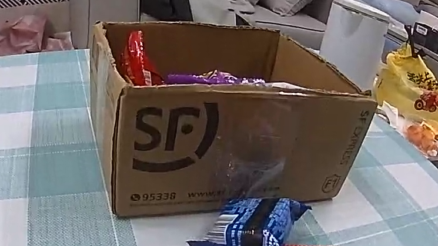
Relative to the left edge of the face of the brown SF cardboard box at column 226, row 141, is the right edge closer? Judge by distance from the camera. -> no
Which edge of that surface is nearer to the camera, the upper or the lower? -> the upper edge
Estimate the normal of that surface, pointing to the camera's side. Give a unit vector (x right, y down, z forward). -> [0.34, 0.52, -0.78]
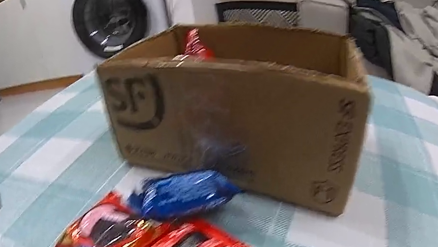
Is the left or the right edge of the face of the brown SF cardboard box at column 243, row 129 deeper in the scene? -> the left edge
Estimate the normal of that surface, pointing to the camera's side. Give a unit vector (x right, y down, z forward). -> [-0.36, 0.47, -0.80]
